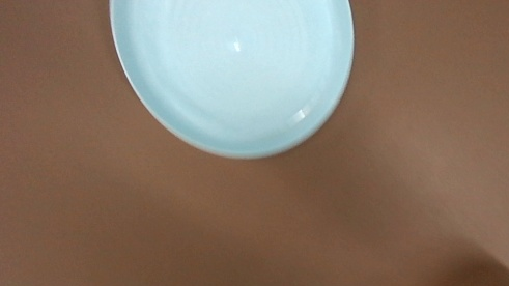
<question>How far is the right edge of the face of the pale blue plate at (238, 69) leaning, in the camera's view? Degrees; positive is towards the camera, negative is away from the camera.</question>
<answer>0</answer>
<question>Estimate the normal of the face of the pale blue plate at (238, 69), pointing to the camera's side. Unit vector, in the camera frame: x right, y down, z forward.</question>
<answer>(0.03, 0.21, -0.98)</answer>
